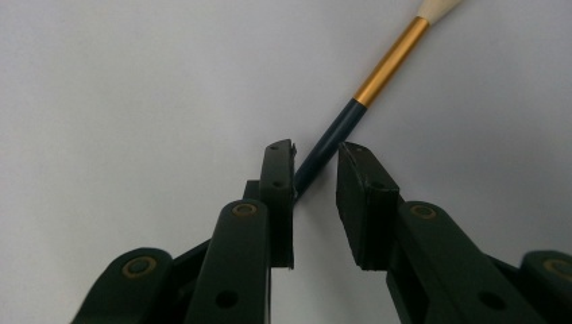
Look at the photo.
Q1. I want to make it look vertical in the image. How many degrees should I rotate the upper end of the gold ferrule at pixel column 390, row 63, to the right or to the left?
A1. turn it 37 degrees left

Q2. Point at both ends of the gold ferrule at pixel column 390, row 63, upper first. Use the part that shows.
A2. column 424, row 18 and column 360, row 102

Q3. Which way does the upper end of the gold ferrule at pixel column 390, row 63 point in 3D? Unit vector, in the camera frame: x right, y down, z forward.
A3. [0.58, -0.79, -0.21]

